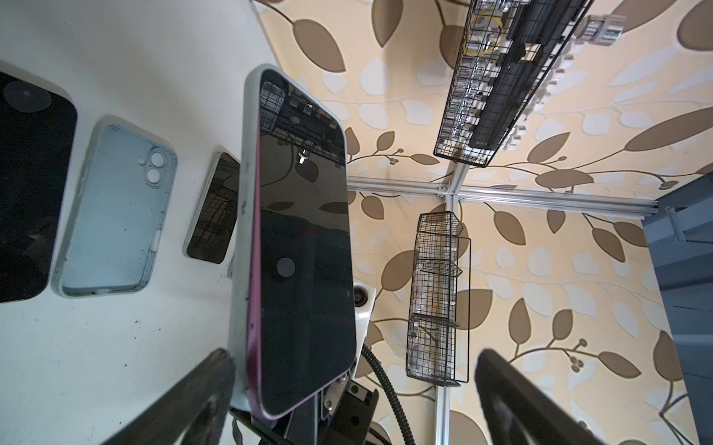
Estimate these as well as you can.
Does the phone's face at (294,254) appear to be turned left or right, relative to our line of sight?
right

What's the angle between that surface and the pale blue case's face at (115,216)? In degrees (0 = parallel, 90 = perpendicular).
25 degrees

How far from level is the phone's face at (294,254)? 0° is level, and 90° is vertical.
26 degrees

